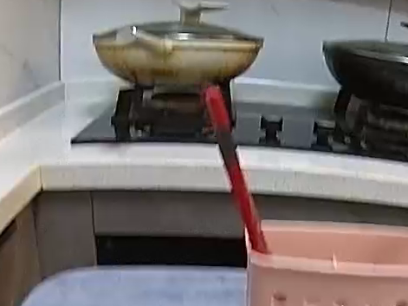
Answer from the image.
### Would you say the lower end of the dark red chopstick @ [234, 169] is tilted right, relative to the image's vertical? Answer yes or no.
yes

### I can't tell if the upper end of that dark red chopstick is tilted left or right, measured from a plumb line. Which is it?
left

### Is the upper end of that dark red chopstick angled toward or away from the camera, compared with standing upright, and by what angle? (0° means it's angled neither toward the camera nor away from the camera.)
0 degrees

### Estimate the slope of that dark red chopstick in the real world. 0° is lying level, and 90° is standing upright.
71 degrees

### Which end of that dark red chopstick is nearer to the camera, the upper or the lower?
the upper end

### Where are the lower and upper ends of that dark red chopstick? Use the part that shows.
[260, 255] and [208, 85]

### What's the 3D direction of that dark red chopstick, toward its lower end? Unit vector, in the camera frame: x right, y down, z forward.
x=0.30, y=0.93, z=0.22

